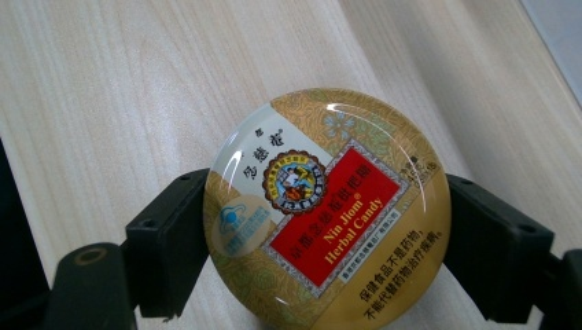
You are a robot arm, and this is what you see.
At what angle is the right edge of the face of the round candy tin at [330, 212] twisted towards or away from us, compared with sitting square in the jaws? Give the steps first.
Normal (right, down, forward): (-0.02, -0.10, -1.00)
Line between the fingertips: (1.00, 0.01, 0.01)
Result: 2 degrees towards
